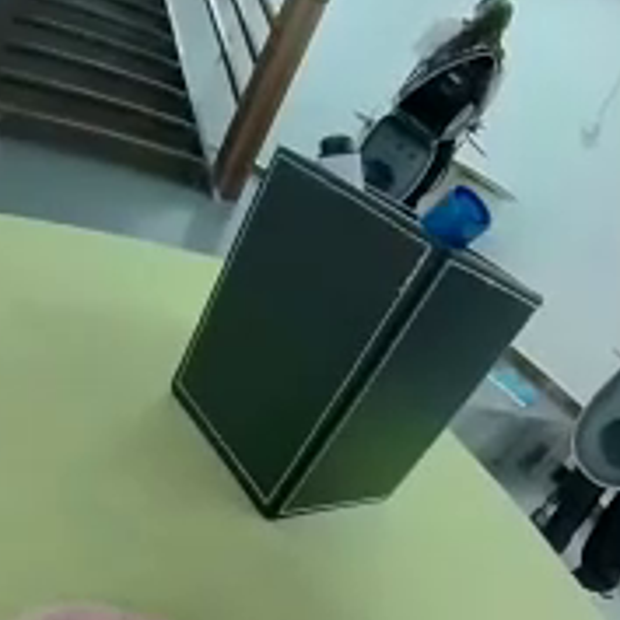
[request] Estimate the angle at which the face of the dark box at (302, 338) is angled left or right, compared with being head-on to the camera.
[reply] left by 42 degrees
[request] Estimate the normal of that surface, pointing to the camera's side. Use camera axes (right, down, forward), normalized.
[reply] x=-0.65, y=-0.12, z=-0.75
